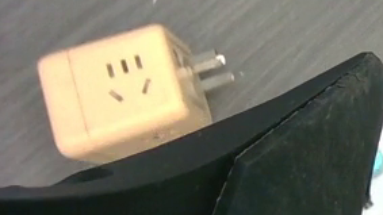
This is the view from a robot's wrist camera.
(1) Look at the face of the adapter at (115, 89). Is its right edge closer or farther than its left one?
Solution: closer
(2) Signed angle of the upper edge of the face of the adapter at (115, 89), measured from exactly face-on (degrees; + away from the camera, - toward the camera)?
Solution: 12
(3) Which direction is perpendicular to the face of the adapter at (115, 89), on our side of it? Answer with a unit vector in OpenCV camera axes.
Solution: [-0.26, -0.17, -0.95]
